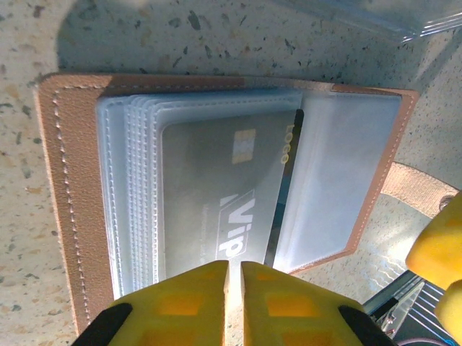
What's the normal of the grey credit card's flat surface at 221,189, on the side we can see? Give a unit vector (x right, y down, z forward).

[0.60, 0.40, -0.69]

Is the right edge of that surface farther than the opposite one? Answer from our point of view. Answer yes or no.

Yes.

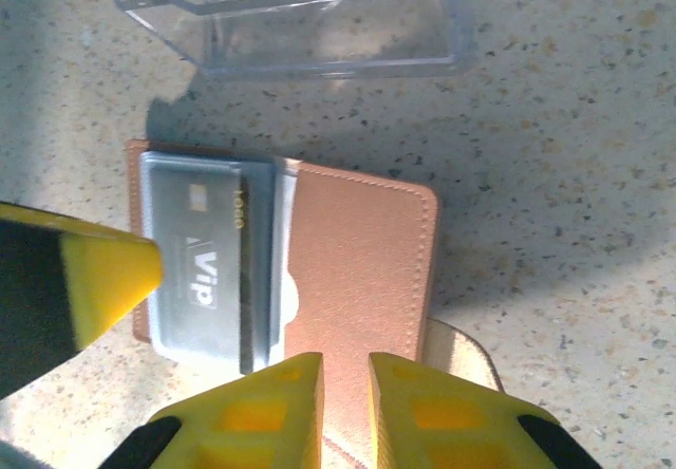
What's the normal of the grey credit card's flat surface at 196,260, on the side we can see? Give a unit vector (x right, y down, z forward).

[-0.39, 0.21, -0.90]

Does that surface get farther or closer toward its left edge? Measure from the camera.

Farther.

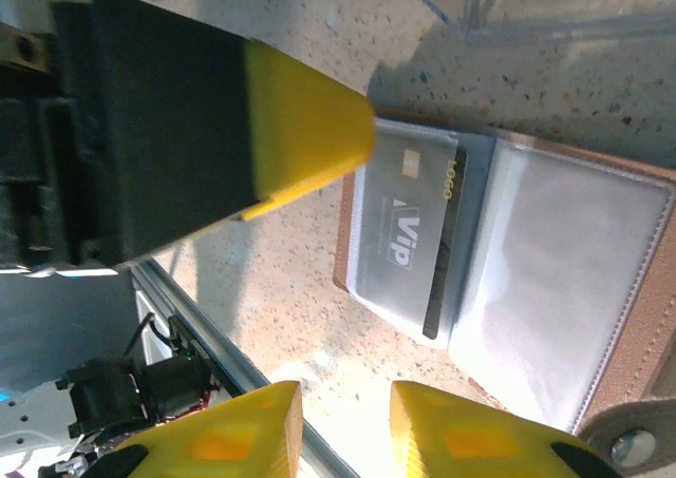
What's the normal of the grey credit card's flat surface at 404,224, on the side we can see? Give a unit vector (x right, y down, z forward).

[-0.76, 0.18, -0.62]

